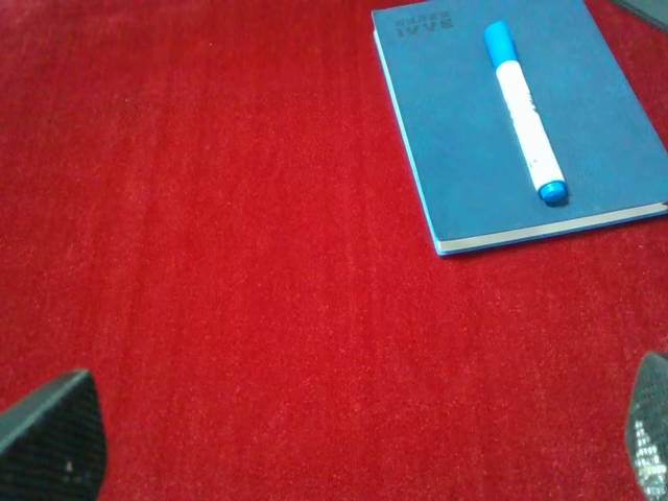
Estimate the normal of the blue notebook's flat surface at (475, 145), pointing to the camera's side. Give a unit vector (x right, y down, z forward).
[-0.08, -0.47, -0.88]
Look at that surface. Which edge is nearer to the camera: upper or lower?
lower
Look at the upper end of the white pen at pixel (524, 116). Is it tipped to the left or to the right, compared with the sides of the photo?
left
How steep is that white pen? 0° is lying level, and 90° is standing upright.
0 degrees
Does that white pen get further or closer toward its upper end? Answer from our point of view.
further
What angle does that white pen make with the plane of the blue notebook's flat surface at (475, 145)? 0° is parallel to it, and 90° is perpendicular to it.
1 degree
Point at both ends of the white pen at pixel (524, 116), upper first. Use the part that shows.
(490, 24) and (557, 206)
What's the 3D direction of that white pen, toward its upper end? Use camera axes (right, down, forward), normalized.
[-0.14, -0.86, 0.49]
